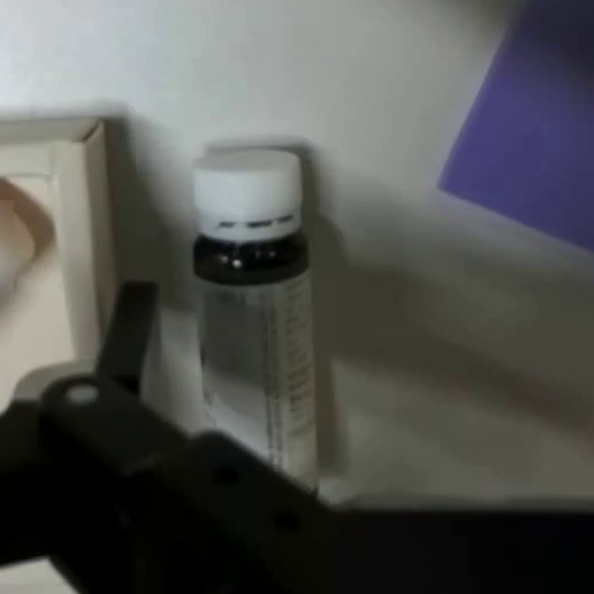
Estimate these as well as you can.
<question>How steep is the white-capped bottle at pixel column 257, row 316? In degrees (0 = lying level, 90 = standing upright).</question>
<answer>1°.</answer>
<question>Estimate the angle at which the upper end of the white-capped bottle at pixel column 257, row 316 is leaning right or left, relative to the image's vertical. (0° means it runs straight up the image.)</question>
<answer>5° left.</answer>
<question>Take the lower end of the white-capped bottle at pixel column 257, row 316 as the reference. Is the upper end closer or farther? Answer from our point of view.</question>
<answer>Closer.</answer>
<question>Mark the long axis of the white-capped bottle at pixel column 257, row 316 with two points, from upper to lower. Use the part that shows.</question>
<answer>column 243, row 149 and column 271, row 491</answer>
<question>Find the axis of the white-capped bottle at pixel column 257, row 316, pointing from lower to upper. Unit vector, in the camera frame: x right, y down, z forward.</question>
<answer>x=-0.06, y=-0.93, z=-0.36</answer>
